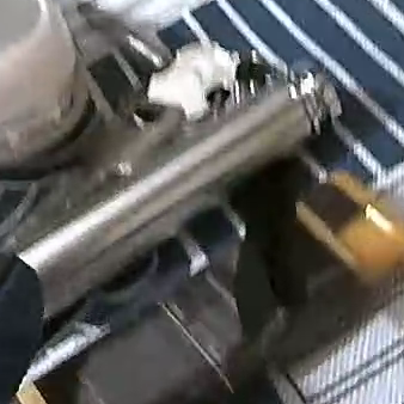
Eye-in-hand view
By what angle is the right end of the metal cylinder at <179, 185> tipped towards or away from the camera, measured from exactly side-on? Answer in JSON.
{"direction": "away", "degrees": 12}
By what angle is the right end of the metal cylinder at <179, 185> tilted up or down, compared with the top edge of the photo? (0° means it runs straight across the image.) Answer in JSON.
{"direction": "up", "degrees": 34}
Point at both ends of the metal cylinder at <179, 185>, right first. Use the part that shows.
<331, 82> and <27, 286>
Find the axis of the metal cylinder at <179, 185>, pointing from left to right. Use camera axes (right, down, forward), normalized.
(0.81, -0.56, 0.21)
